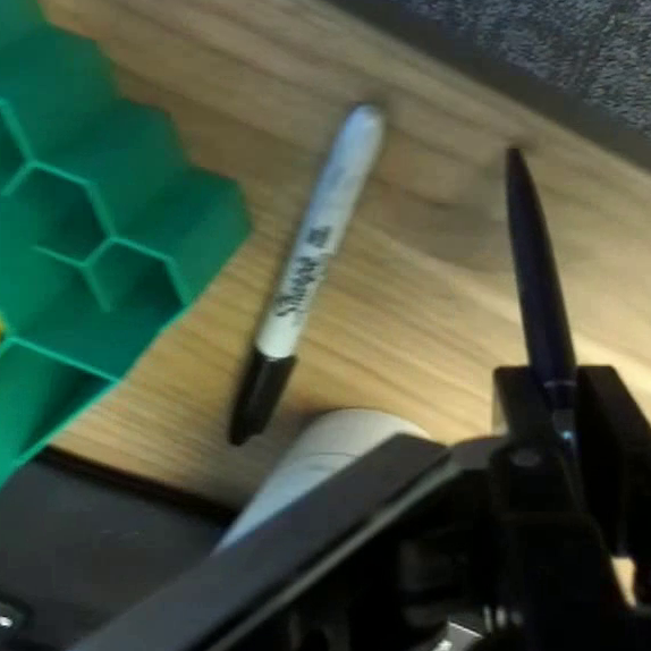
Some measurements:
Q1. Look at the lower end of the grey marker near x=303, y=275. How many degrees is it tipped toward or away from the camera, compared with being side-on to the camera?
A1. Away from the camera by 39°.

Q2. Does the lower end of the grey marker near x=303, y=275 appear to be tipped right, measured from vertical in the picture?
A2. Nope.

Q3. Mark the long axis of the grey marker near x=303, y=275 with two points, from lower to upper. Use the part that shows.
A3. x=236, y=445 and x=370, y=105

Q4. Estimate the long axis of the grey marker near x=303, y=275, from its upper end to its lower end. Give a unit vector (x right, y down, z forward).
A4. (-0.31, 0.71, 0.64)

